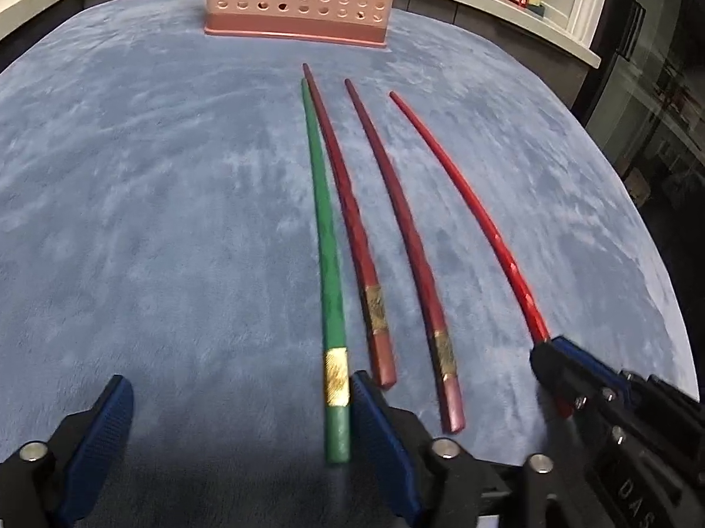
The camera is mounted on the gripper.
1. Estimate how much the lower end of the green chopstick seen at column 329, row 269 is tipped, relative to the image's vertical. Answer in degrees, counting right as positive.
5
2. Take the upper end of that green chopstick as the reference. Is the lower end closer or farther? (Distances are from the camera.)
Closer
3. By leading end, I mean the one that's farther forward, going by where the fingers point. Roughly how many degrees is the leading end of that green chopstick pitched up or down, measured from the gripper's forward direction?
Up by 43°
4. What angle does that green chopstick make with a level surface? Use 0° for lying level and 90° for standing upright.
0°
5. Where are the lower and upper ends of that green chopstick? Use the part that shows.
column 336, row 464 and column 304, row 76
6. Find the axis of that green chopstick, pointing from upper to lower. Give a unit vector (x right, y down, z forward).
x=0.10, y=0.82, z=-0.56
